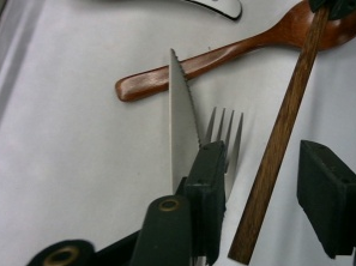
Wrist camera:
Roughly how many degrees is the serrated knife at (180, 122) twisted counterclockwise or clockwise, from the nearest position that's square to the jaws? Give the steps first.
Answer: Ends: upper (176, 49); lower (185, 191)
Axis, lower to upper (right, down, forward): (-0.06, -0.98, 0.20)
Fingers: (0.22, -0.26, 0.94)
Result: 6 degrees counterclockwise
